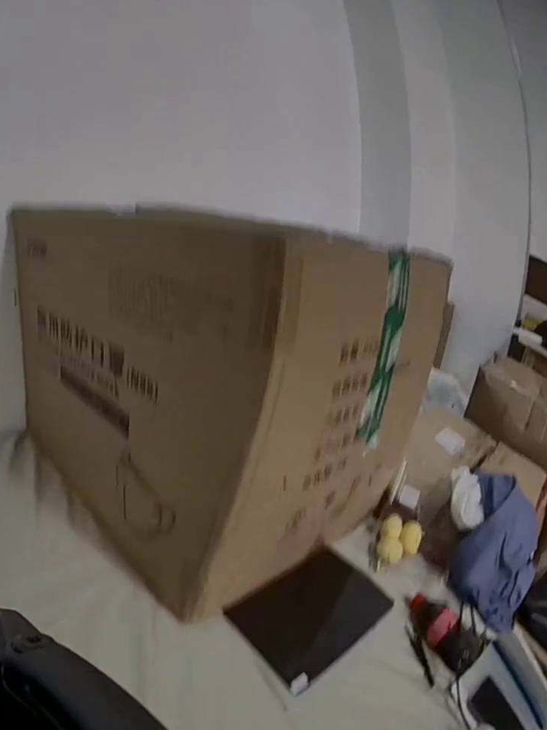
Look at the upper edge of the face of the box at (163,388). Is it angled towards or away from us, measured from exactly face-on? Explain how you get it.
Normal (right, down, forward): x=-0.60, y=0.14, z=-0.78
Result: Towards
